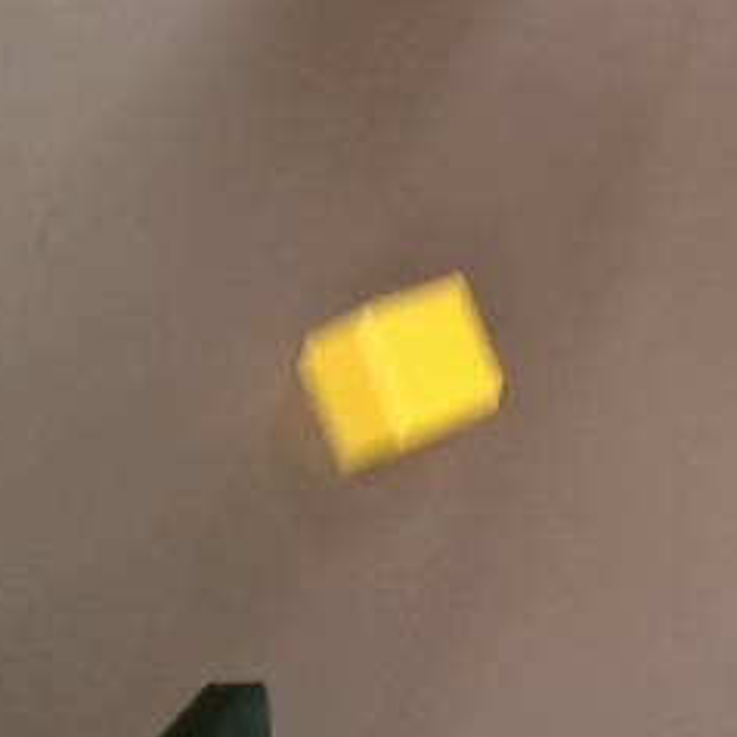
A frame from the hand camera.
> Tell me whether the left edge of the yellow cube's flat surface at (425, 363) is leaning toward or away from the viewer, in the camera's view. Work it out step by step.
Normal (right, down, forward): x=0.45, y=-0.16, z=-0.88
Result: toward the viewer
